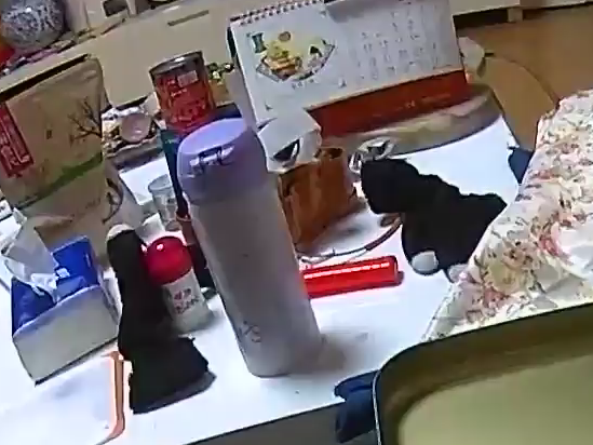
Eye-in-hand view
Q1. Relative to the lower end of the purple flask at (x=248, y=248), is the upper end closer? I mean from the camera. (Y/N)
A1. Y

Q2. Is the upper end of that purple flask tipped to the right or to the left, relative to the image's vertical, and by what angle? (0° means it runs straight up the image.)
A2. To the left by 18°.

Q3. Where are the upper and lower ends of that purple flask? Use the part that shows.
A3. (x=209, y=118) and (x=293, y=378)

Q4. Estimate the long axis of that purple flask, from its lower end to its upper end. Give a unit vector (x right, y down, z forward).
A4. x=-0.27, y=-0.89, z=-0.37

